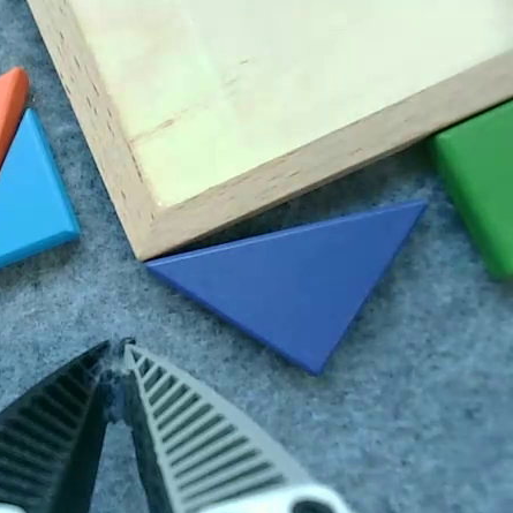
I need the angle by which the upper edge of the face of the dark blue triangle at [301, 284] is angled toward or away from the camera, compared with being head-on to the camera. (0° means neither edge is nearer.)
away from the camera by 3 degrees
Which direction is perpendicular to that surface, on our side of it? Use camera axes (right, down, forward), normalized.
[0.04, -0.11, -0.99]
